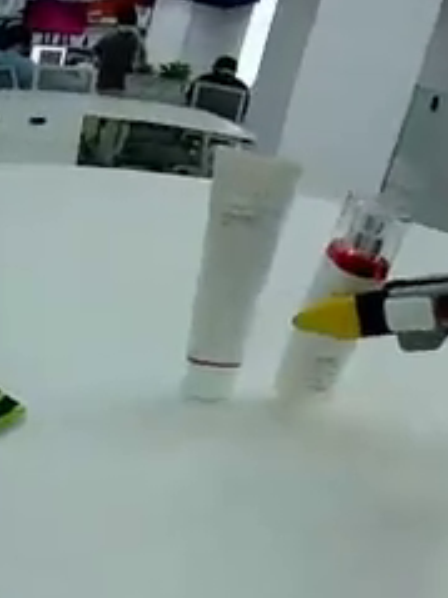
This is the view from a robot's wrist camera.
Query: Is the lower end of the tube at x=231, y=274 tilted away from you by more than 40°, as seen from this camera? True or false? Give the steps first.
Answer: Ends: lower x=203, y=397; upper x=260, y=152
Axis, upper to lower (right, down, forward): (-0.20, 0.91, 0.36)
Result: false
